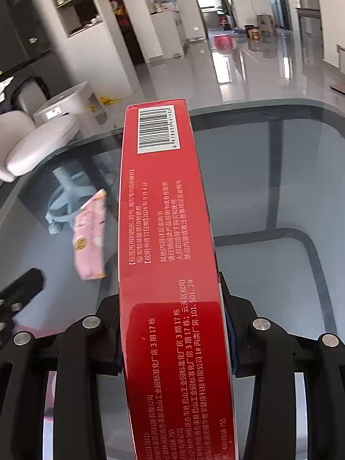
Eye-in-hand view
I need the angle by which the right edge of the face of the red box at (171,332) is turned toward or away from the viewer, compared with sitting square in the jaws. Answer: toward by 2°
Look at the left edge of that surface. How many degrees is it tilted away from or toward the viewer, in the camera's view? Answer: away by 3°
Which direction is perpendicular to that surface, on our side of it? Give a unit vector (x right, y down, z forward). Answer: [-0.04, -0.48, -0.88]
